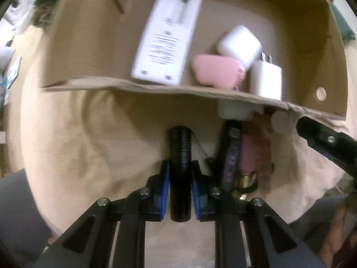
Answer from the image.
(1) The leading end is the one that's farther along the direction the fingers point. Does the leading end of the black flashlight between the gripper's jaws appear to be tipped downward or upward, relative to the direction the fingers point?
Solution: Upward
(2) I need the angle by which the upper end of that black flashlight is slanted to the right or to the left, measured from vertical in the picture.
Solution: 1° to the left
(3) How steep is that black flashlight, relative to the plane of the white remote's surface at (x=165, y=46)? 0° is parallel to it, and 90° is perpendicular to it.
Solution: 27°
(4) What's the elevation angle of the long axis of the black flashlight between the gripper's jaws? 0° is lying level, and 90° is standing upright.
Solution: 11°
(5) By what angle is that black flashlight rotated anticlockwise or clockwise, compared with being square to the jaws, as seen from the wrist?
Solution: 2° anticlockwise
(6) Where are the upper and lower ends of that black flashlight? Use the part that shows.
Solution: (x=179, y=125) and (x=181, y=222)
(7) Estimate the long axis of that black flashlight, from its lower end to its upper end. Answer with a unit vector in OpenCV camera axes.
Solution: (-0.02, -0.98, 0.22)
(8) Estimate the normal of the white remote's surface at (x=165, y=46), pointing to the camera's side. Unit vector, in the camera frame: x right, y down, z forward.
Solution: (0.16, 0.26, -0.95)
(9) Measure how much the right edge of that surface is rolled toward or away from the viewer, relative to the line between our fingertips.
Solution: 9° away from the viewer
